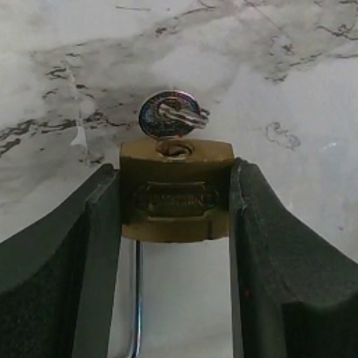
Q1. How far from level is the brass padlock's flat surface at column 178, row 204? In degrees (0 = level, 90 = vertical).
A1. 10 degrees

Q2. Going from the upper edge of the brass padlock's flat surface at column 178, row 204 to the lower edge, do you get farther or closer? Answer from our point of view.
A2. Farther

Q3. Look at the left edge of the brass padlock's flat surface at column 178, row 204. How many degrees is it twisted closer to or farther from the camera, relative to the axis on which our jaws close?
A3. 3 degrees closer

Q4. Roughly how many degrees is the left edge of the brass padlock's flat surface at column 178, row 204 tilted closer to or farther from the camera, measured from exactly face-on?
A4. 1 degree closer

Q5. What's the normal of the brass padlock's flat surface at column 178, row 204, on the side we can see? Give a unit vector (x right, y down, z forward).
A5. x=0.01, y=0.19, z=-0.98

